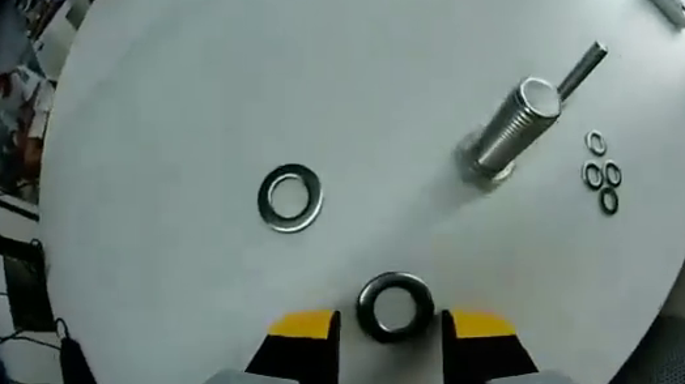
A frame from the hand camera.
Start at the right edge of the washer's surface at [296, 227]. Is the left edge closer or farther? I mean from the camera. farther
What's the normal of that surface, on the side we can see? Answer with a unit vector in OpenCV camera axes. (-0.16, -0.25, -0.95)
